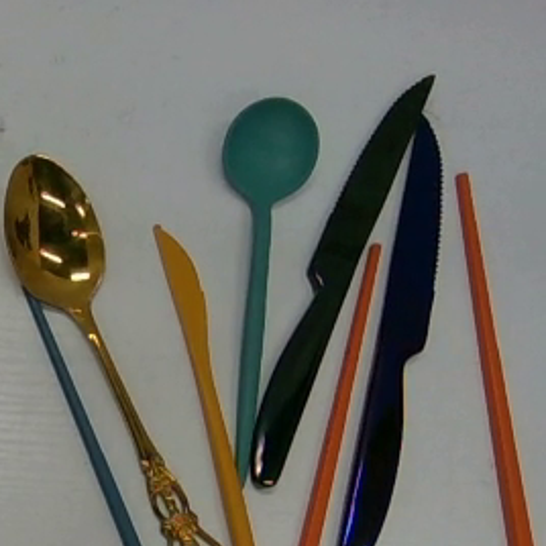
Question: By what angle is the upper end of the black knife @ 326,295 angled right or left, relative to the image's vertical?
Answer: Right by 21°

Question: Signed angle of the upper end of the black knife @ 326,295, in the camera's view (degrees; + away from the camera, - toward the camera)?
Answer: 32

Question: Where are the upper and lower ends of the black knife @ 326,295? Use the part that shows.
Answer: 412,74 and 254,482

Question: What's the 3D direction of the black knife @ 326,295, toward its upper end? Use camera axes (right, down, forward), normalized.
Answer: x=0.27, y=-0.81, z=0.52

